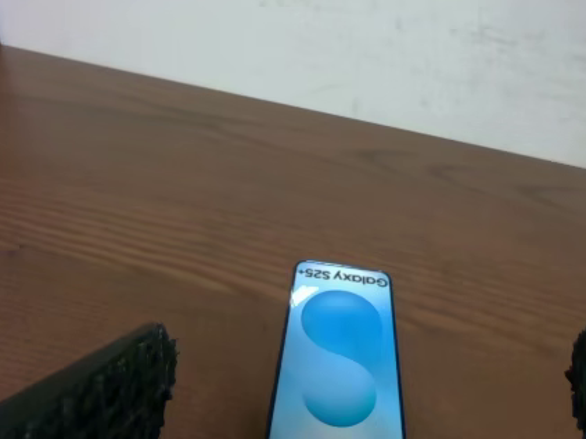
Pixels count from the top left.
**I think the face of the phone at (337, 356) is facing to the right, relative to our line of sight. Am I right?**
yes

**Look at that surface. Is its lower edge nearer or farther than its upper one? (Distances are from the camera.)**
nearer

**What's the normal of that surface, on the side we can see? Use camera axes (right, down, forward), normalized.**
[0.11, -0.79, -0.60]

